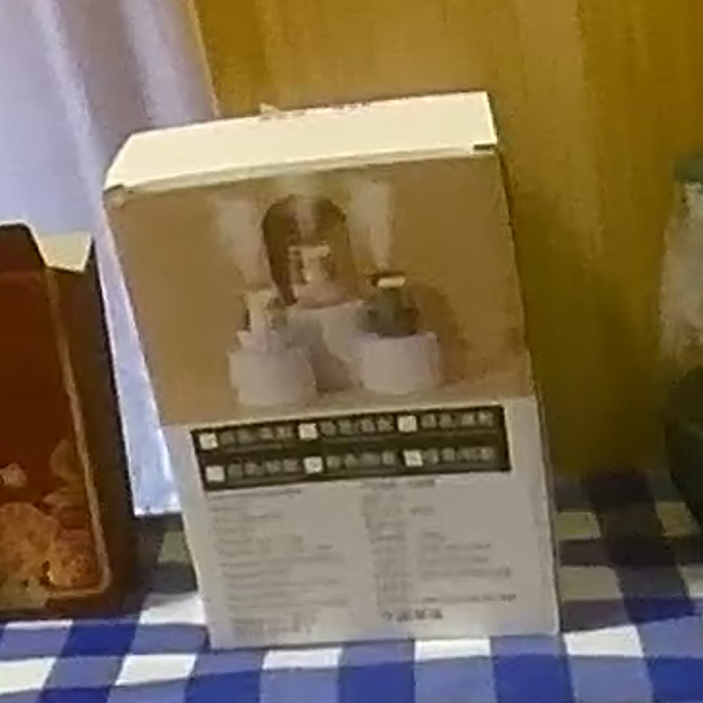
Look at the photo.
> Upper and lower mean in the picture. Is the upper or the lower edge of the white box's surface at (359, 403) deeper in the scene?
lower
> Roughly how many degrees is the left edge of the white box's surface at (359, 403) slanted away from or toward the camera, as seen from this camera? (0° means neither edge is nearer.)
4 deg away
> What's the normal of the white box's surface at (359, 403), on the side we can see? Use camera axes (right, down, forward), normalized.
x=-0.07, y=0.29, z=-0.95
